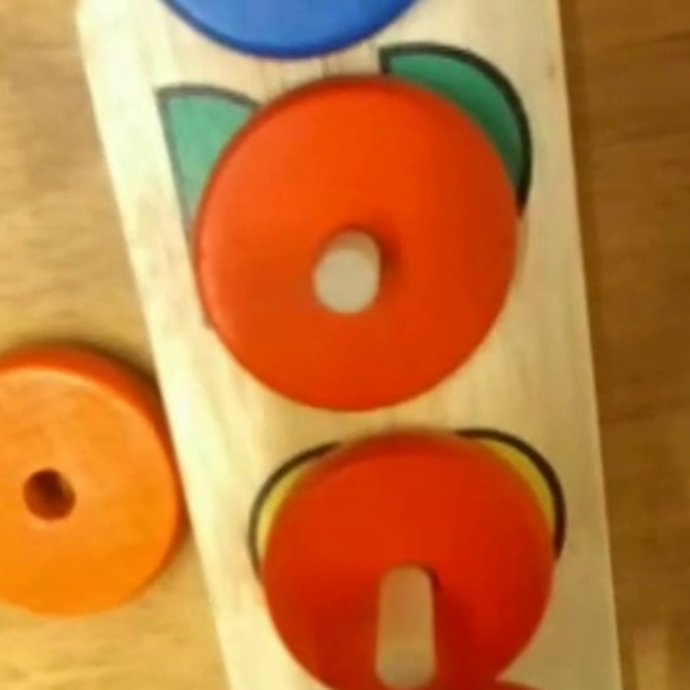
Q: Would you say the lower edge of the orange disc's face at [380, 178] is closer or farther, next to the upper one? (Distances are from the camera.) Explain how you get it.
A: Normal (right, down, forward): x=0.02, y=0.29, z=-0.96
Result: farther
